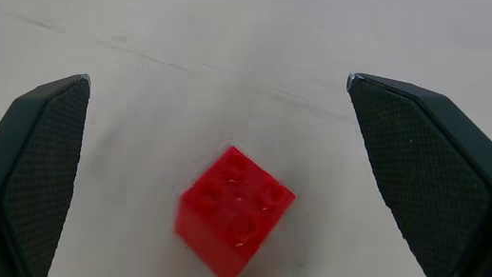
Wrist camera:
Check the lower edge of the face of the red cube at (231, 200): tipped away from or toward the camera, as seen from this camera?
toward
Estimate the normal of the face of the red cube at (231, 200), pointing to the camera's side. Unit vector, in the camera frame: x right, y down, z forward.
(0.15, -0.44, -0.88)
